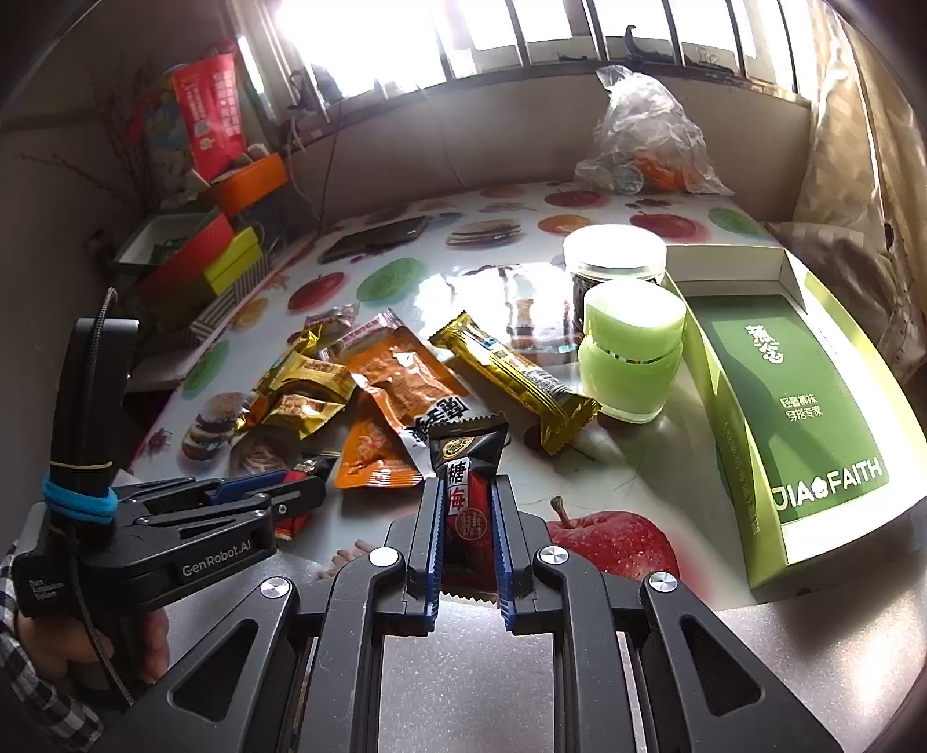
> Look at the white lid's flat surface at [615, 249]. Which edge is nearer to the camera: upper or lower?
the lower edge
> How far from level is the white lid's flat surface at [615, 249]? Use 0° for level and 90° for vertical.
2°
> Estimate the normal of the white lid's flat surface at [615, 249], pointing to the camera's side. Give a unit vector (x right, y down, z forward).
x=-0.26, y=-0.67, z=-0.69
